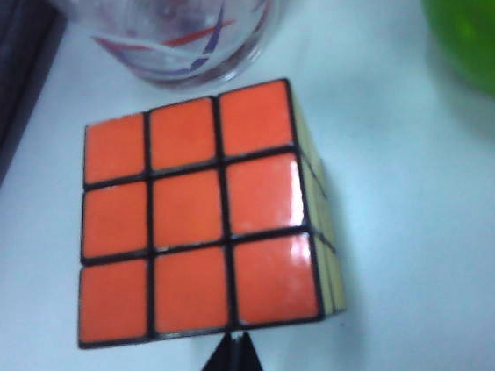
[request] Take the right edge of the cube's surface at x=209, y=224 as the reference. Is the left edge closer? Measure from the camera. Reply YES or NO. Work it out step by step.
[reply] Normal (right, down, forward): x=-0.27, y=-0.27, z=-0.93
Result: NO
